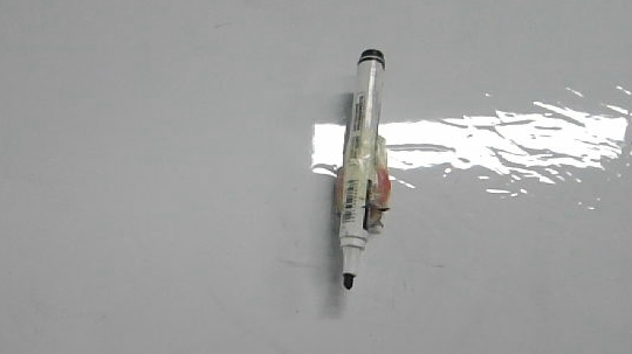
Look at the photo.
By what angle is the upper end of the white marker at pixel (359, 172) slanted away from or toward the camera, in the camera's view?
26° away
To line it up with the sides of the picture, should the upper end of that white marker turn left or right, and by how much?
turn it 5° left
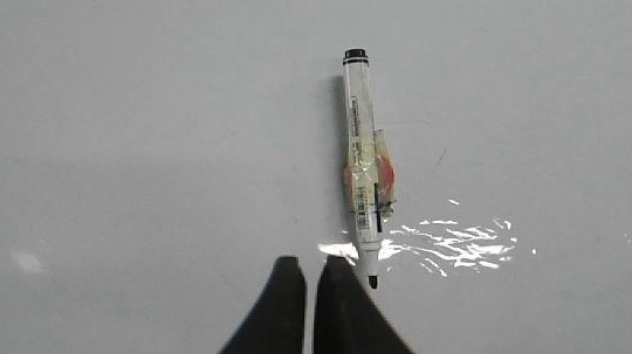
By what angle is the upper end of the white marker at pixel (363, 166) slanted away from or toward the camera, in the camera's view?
4° away
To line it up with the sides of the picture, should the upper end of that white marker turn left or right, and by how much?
turn it 4° right
